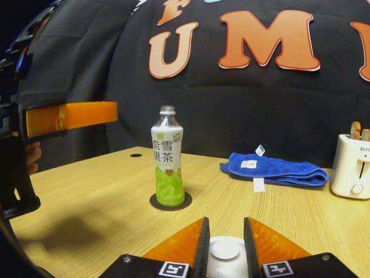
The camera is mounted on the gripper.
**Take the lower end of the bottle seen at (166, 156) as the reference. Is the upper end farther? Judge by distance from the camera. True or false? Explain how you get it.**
Ends: upper (166, 105); lower (172, 206)
Axis, lower to upper (right, down, forward): x=0.00, y=-0.98, z=-0.20
Result: false

